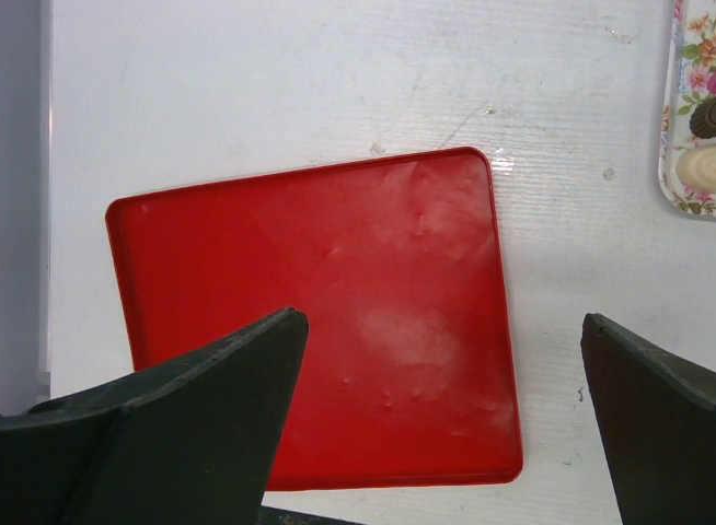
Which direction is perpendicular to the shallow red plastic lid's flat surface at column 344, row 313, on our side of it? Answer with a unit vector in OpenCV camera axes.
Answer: [-0.33, 0.07, -0.94]
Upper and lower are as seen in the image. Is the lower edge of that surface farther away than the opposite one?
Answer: Yes.
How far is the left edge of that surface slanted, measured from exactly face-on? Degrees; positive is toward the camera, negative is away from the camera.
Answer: -21
